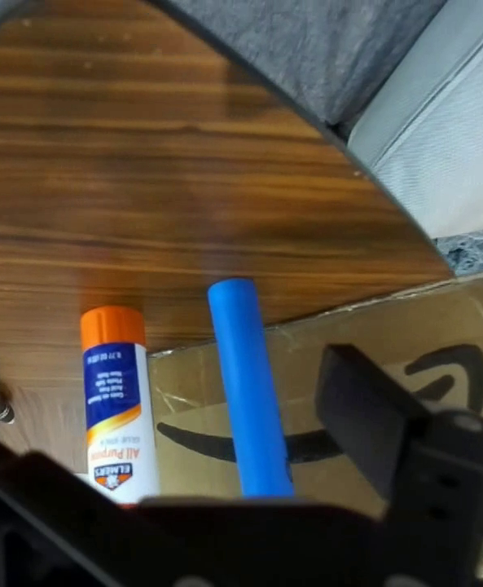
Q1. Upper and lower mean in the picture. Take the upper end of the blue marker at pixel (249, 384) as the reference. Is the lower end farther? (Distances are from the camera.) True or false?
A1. False

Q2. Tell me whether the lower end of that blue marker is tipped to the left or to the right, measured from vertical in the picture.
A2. Right

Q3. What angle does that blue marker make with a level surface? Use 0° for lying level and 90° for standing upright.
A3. 89°

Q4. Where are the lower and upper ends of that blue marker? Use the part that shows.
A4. (270, 497) and (229, 279)

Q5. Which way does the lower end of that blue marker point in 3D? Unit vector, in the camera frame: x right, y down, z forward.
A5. x=0.17, y=0.90, z=-0.40

